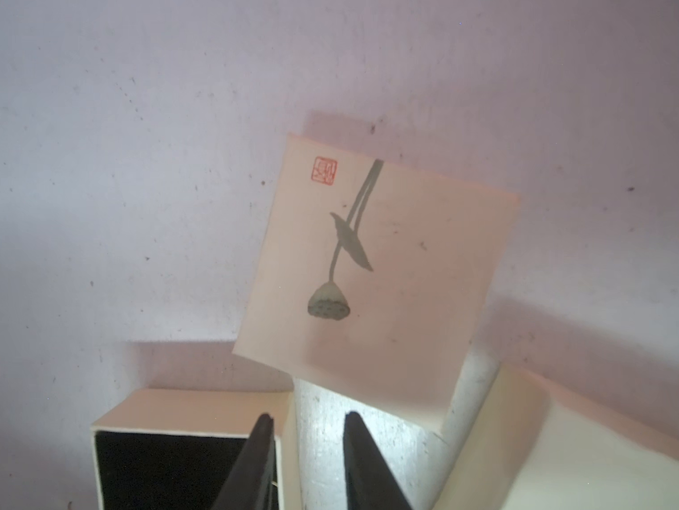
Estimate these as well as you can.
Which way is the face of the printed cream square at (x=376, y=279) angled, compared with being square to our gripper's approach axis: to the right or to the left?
Left.
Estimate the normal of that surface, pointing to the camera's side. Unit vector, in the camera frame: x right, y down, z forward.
(-0.07, 0.06, -1.00)
